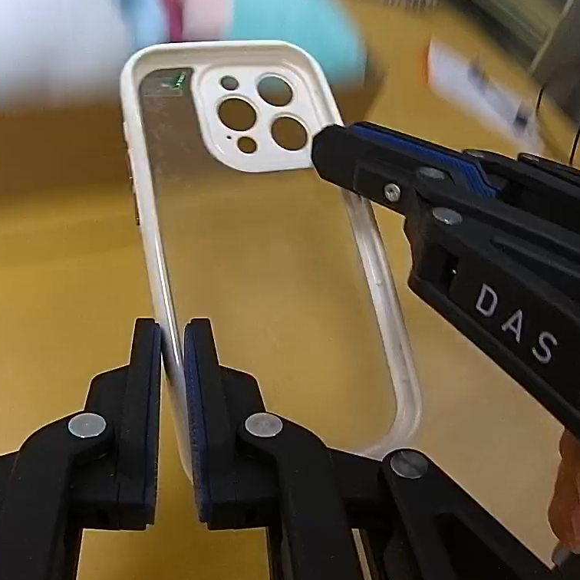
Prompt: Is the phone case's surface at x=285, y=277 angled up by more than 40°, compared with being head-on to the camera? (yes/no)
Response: no

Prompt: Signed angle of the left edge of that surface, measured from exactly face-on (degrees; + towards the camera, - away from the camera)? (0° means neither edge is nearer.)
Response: 21

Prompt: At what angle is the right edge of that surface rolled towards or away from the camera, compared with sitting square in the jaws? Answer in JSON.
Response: {"direction": "away", "degrees": 6}

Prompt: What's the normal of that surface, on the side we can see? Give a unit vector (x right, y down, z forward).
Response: (0.36, -0.26, -0.90)

